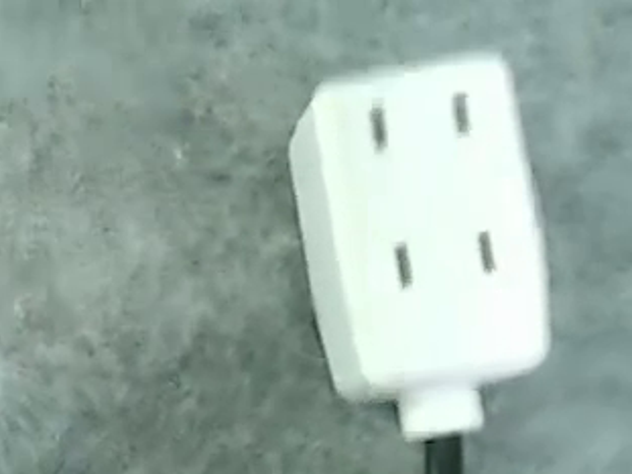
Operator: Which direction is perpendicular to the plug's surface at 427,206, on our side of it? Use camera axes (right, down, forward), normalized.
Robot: x=0.10, y=-0.33, z=-0.94
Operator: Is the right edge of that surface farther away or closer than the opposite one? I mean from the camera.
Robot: Farther away
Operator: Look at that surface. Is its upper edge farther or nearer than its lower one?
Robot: Farther
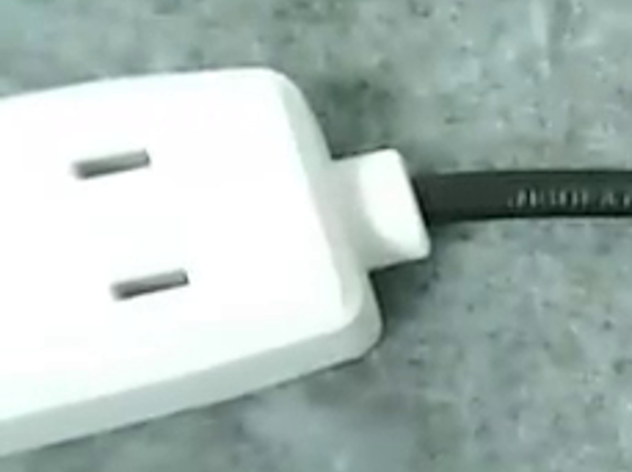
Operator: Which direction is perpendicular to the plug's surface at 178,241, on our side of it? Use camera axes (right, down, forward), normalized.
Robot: x=-0.11, y=-0.23, z=-0.97
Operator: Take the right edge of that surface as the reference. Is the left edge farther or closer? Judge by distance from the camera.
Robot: Farther
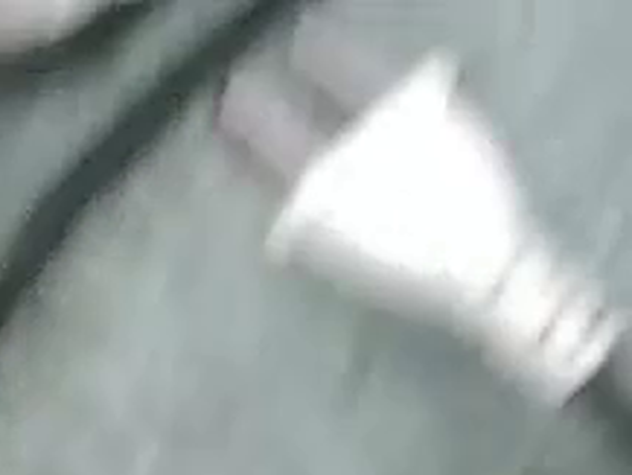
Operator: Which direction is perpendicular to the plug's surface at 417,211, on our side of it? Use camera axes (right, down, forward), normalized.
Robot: x=0.39, y=-0.33, z=-0.86
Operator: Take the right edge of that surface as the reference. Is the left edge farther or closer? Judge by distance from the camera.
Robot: Closer
